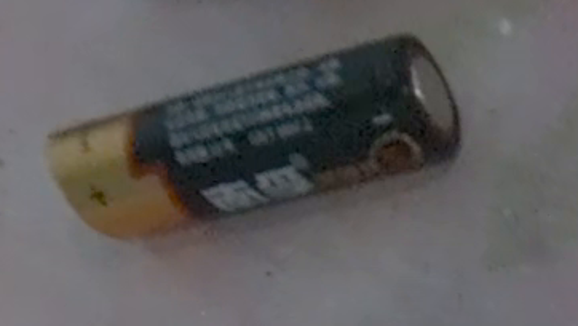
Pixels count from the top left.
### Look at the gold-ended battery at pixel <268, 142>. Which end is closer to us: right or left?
Right

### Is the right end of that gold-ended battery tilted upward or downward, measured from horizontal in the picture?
Up

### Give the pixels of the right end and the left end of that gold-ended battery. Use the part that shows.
<451, 87> and <66, 203>

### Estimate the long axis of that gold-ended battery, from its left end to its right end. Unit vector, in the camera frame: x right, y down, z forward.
(0.80, -0.33, -0.50)

